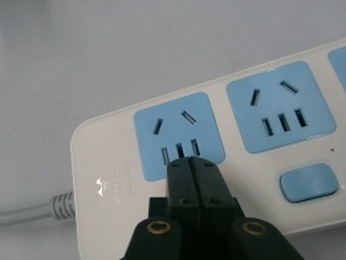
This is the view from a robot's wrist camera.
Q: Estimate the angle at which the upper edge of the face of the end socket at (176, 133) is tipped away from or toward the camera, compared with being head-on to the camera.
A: 24 degrees away
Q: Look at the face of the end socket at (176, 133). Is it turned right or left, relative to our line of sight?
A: left
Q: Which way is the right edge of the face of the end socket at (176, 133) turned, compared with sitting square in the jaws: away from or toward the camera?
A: toward
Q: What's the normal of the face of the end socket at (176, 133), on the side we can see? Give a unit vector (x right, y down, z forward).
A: (-0.22, -0.41, -0.88)
